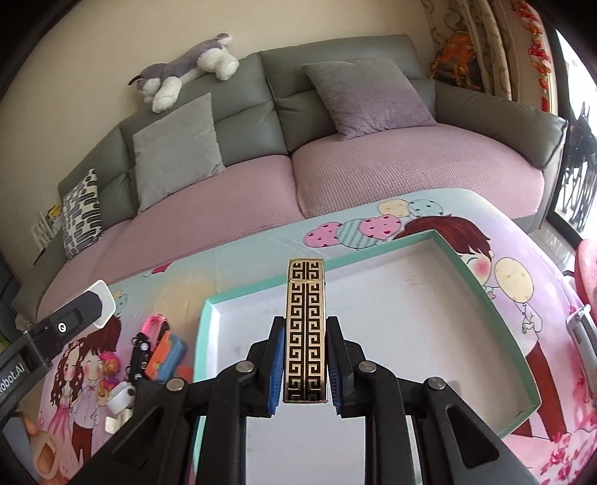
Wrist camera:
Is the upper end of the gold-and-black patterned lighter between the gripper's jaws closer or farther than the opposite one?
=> farther
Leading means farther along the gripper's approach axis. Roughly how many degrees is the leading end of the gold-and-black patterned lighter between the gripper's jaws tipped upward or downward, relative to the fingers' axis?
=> up by 38 degrees
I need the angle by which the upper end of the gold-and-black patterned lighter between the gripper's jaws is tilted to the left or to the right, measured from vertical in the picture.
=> right by 1 degree
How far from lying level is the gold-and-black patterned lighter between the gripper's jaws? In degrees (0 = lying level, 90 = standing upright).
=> 8 degrees
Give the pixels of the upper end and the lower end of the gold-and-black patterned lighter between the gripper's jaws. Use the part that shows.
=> x=307, y=258 and x=303, y=403
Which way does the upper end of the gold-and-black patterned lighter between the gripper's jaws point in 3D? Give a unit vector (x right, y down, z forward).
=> (0.04, -0.74, 0.67)
